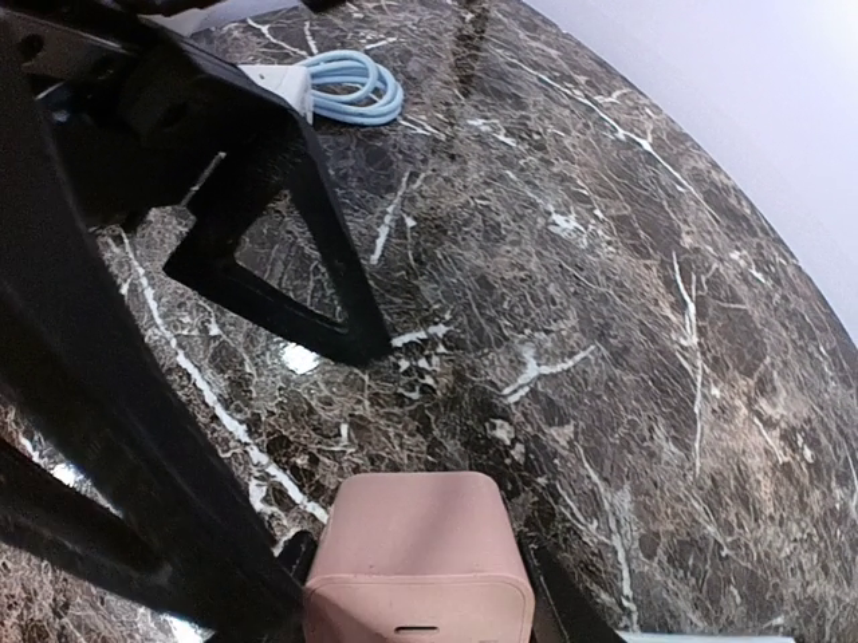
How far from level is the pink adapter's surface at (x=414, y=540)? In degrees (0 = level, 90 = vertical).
56°
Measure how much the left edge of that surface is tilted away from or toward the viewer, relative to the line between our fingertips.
0°
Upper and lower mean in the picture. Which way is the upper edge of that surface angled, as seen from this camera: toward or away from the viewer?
away
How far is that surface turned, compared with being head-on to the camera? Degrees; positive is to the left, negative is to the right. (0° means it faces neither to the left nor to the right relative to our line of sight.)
2
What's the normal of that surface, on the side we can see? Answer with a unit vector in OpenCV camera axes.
[-0.01, -0.99, -0.12]
